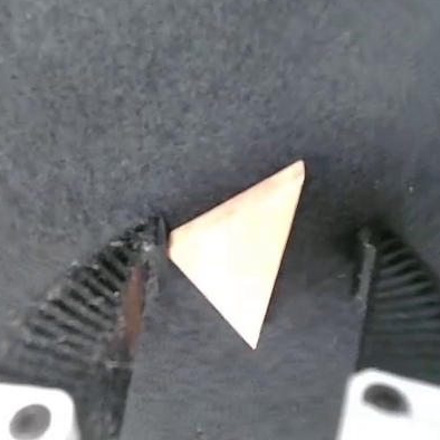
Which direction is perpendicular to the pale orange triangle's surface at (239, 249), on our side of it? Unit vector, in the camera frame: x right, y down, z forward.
x=0.05, y=0.49, z=-0.87
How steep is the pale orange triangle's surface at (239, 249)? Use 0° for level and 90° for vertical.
2 deg
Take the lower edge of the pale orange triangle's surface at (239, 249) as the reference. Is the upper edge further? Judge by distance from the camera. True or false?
false
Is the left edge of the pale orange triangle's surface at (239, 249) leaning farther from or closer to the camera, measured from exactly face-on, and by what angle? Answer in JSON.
{"direction": "closer", "degrees": 5}
